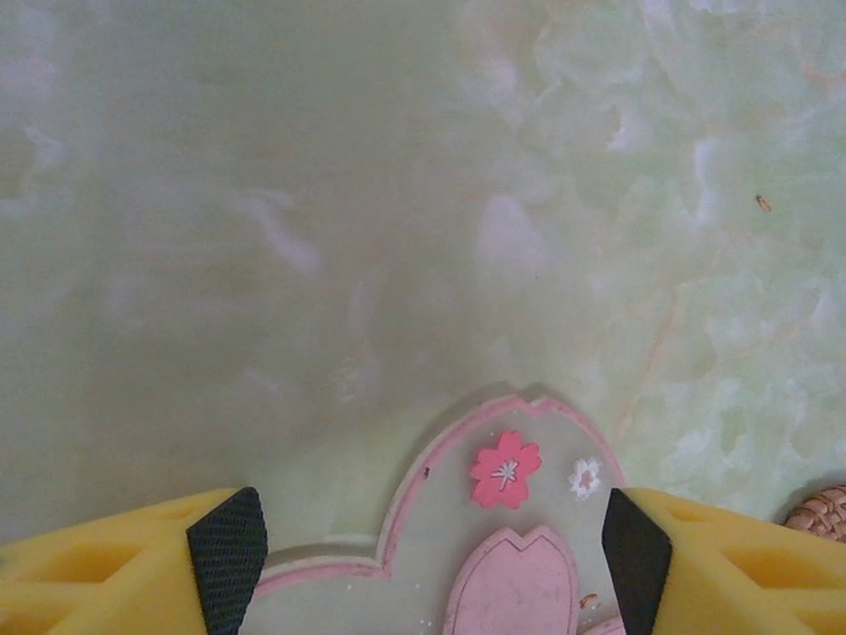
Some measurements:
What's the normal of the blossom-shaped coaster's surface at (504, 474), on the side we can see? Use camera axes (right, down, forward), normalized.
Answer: [0.43, -0.01, -0.90]
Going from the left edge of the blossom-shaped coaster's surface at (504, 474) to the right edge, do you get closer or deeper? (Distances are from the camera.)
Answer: deeper
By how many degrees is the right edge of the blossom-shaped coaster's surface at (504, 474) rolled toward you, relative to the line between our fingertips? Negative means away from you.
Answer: -27
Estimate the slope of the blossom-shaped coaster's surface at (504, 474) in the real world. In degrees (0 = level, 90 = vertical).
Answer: 1°
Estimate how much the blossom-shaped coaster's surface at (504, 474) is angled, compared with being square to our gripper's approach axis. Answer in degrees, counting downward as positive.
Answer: -30
